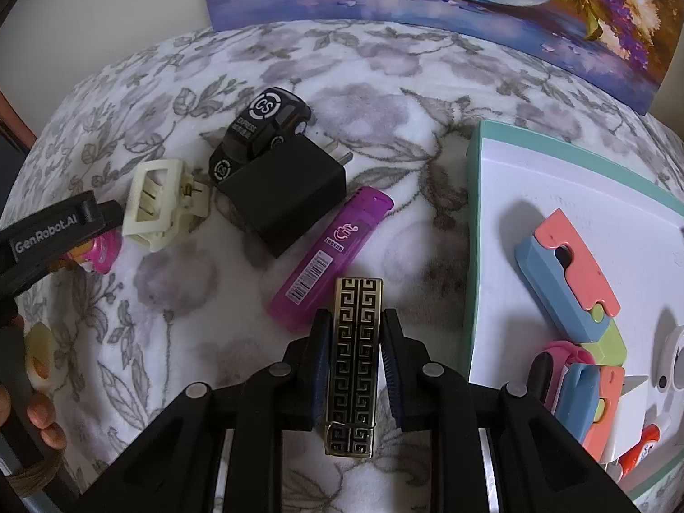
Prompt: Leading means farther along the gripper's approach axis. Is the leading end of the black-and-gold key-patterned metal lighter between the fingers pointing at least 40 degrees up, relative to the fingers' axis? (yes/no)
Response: Yes

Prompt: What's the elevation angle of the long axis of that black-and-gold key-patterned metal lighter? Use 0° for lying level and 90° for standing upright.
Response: 1 degree

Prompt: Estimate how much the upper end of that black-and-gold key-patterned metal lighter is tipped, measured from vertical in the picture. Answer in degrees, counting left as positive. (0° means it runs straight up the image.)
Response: -5

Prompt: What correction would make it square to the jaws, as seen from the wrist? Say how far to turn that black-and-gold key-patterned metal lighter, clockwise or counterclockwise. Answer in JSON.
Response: {"turn": "counterclockwise", "degrees": 6}

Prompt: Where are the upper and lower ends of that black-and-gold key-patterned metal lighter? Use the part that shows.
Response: <362, 277> and <346, 457>

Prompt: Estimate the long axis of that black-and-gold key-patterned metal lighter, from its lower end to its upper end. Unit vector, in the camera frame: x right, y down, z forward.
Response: [0.10, -0.96, 0.28]

